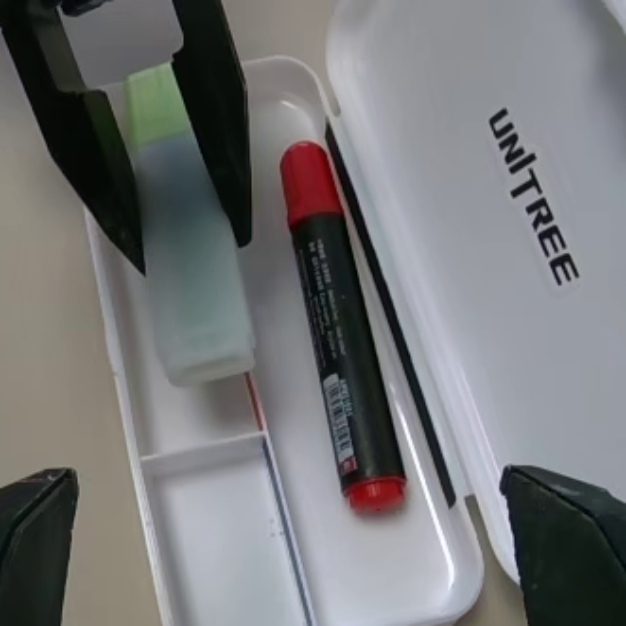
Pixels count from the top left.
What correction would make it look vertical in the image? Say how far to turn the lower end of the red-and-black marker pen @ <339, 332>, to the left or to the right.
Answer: Turn it left by 12°.
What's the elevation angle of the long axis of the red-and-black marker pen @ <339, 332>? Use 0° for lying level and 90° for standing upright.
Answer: 1°.
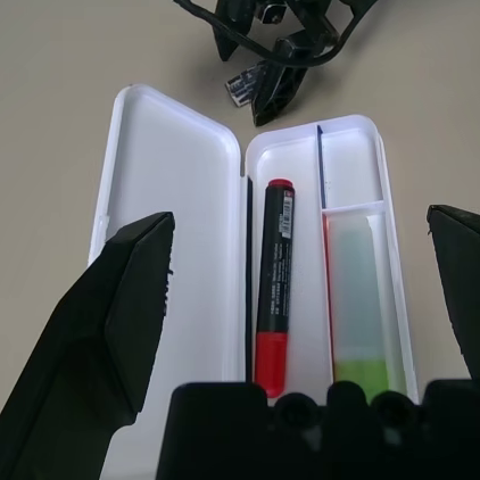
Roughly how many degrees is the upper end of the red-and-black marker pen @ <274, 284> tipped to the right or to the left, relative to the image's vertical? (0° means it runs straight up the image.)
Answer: Right by 3°.
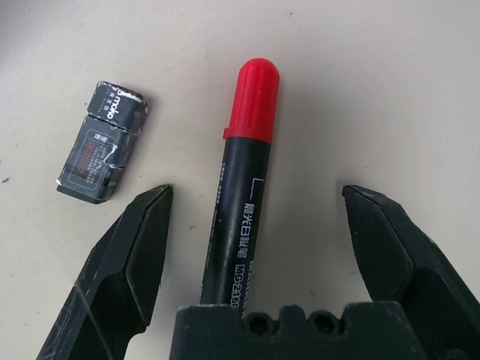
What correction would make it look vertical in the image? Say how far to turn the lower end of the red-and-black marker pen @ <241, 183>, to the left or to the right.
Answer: Turn it right by 9°.
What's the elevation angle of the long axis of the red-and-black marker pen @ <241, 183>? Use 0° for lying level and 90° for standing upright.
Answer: 4°.
